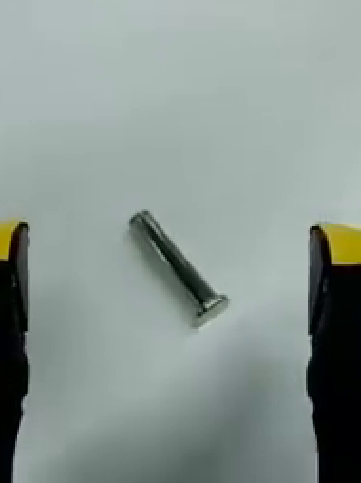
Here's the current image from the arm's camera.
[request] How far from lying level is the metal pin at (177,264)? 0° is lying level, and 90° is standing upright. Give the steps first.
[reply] Ends: lower (219,313); upper (137,212)
Axis, upper to lower (right, down, forward): x=0.57, y=0.72, z=-0.40
Up: x=0.02, y=-0.49, z=-0.87
Result: 1°.
